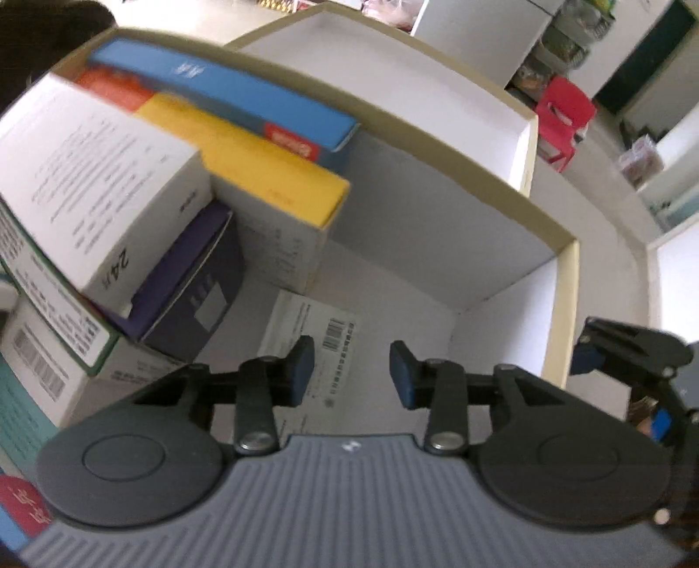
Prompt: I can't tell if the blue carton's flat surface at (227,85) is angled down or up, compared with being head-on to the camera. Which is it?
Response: Up

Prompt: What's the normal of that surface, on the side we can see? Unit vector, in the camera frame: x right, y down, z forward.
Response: (0.24, -0.35, -0.90)

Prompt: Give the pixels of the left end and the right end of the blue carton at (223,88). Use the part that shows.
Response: (93,46) and (352,147)

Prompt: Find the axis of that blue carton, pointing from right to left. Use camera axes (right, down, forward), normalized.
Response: (-0.87, -0.49, -0.04)

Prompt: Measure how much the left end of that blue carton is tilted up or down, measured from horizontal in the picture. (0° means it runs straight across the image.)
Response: 21 degrees up

